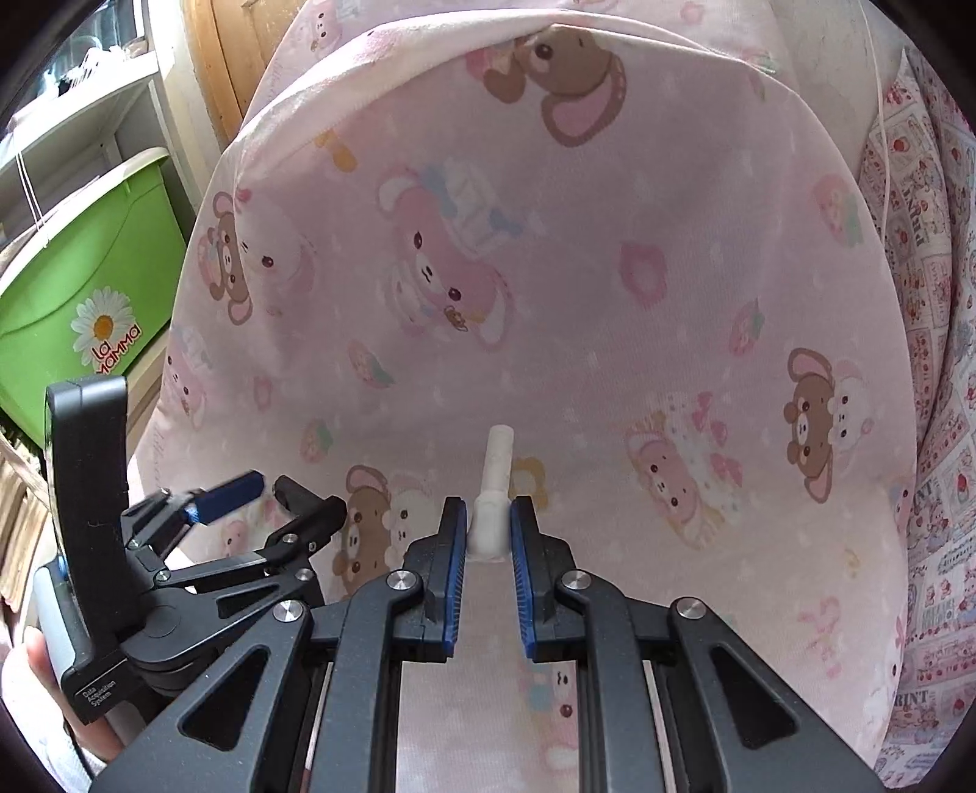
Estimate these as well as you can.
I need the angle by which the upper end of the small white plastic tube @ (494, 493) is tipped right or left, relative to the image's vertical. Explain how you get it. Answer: Ends: upper (500, 425); lower (488, 561)
Result: 5° right.
